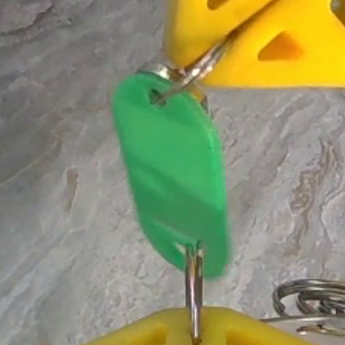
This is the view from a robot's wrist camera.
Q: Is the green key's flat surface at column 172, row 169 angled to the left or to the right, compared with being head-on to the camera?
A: Left
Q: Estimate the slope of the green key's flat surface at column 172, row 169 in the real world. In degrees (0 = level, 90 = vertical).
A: 81°
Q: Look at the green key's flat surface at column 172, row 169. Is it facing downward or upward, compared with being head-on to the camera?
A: Down
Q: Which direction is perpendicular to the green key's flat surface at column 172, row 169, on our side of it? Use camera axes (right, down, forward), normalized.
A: (-0.56, 0.58, -0.59)
